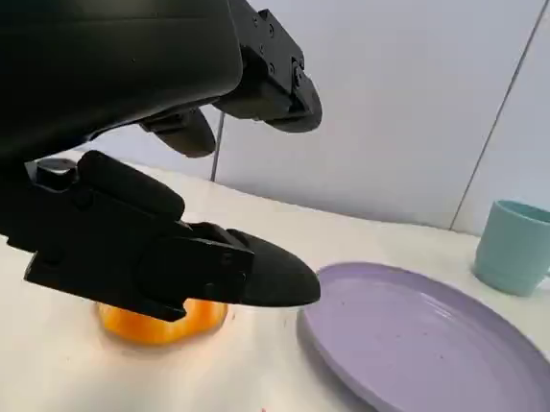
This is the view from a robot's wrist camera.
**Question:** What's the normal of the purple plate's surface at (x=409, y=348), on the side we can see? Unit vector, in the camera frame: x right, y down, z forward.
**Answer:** (0.20, -0.88, -0.43)

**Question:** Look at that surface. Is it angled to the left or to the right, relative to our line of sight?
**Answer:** to the right

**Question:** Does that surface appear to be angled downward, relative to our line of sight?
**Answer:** no

